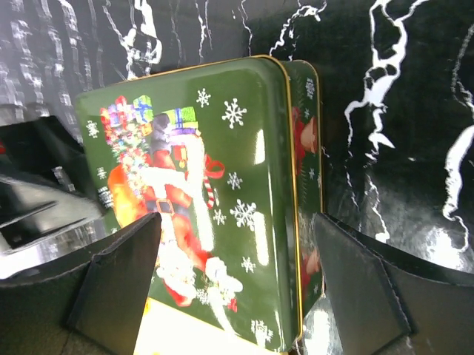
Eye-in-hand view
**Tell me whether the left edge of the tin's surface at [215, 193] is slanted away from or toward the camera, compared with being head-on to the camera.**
away

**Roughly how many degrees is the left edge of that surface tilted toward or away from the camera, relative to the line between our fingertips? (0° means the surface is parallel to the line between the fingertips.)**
away by 34 degrees

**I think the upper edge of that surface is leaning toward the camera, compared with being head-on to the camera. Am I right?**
yep

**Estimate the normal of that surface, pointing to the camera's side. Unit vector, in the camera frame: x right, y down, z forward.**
[-0.56, 0.27, -0.78]

